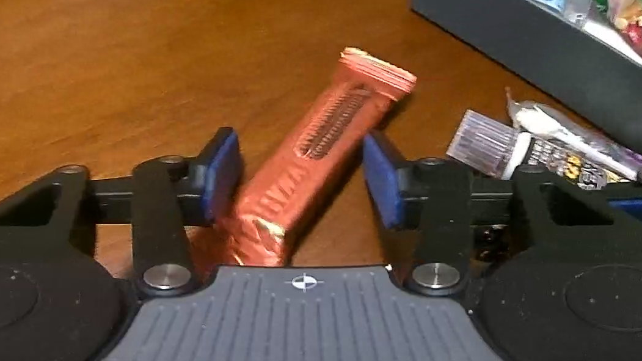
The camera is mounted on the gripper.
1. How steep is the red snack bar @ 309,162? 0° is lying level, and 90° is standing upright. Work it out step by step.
Ends: upper 383,53; lower 232,267
Axis, lower to upper (right, down, forward): [0.47, -0.72, 0.51]
Up: [0.06, -0.56, -0.82]
Result: 1 degree.
